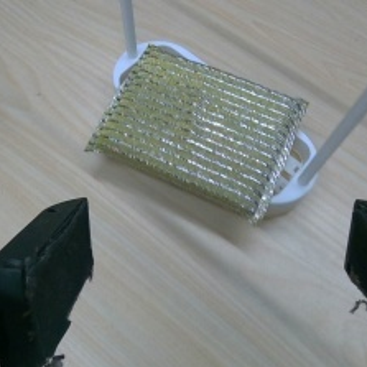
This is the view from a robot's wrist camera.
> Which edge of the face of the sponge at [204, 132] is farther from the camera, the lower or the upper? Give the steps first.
Normal (right, down, forward): [-0.04, -0.38, -0.92]
Result: Upper
